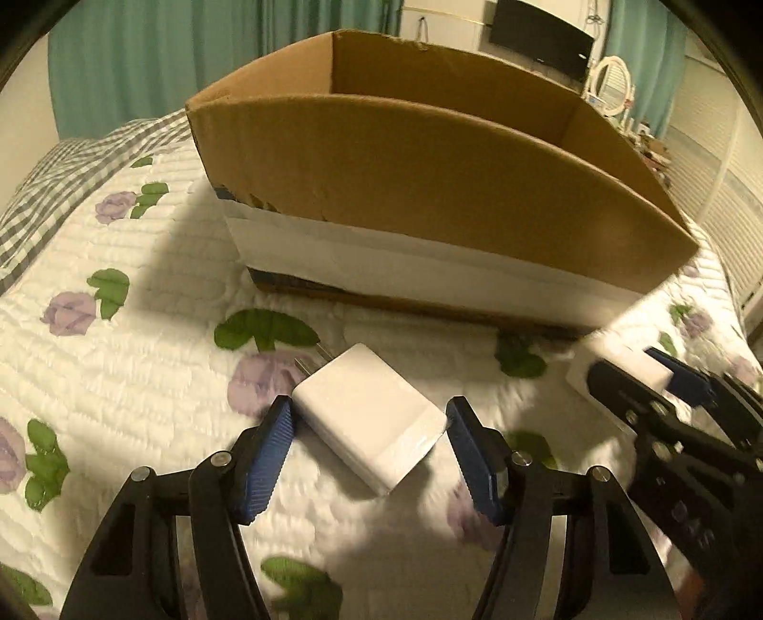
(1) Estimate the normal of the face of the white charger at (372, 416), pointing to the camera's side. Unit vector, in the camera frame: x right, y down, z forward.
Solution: [0.10, -0.64, -0.76]
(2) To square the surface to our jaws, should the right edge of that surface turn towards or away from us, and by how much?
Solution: turn it 3 degrees towards us
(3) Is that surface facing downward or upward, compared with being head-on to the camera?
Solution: up
